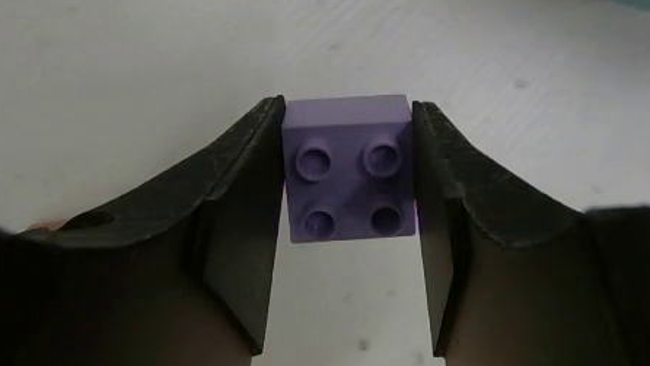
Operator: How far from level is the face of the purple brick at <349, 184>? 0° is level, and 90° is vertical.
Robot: 12 degrees
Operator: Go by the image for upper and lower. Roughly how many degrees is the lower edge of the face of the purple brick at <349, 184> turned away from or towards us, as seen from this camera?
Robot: Away by 25 degrees
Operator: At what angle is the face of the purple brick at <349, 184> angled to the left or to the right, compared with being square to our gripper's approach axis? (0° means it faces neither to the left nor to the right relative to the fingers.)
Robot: Right by 4 degrees
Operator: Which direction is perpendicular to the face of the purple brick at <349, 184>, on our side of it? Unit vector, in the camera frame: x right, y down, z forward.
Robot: [-0.03, 0.41, -0.91]
